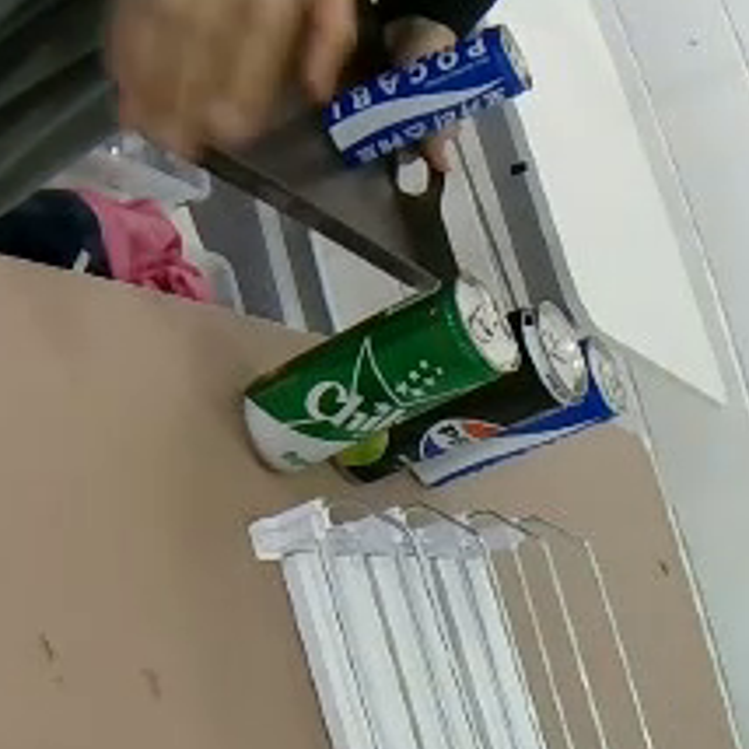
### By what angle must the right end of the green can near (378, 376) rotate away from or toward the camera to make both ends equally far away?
Turn it 31° away from the camera

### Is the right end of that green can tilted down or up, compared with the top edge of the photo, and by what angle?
25° up

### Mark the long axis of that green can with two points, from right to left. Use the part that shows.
(507, 317) and (250, 439)

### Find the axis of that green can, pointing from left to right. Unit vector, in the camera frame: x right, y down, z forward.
(0.77, -0.37, -0.52)

